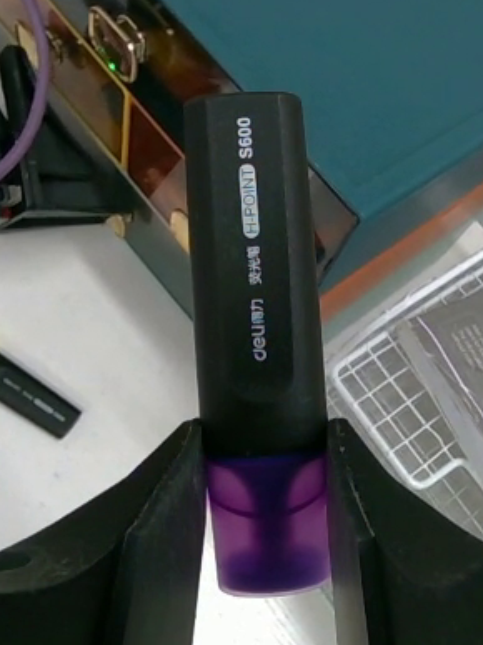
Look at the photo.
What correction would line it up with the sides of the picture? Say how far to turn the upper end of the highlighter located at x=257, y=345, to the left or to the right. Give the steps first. Ends: upper x=238, y=93; lower x=276, y=595
Result: Turn it to the right by 4°
